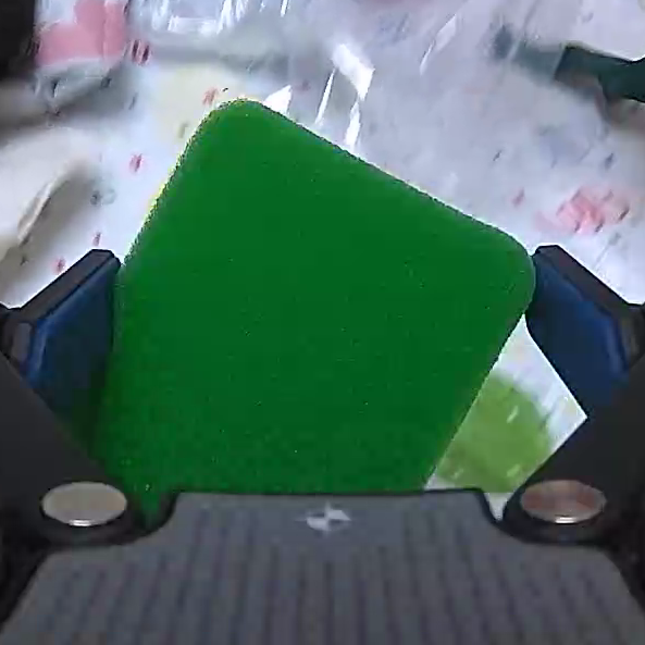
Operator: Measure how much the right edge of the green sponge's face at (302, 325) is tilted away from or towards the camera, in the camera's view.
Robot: towards by 10 deg
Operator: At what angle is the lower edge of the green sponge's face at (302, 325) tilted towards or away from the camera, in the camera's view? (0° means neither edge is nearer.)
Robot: towards by 6 deg
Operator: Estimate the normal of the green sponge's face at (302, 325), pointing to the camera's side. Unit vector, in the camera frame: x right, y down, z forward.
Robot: [-0.16, -0.11, -0.98]
